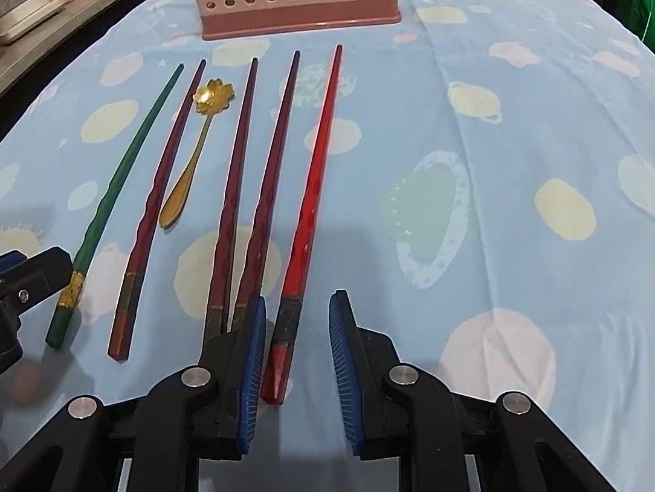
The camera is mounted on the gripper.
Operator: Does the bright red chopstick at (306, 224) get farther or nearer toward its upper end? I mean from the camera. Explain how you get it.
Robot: Ends: upper (340, 44); lower (270, 404)
Axis, lower to upper (right, down, forward): x=0.12, y=-0.82, z=0.55
Result: farther
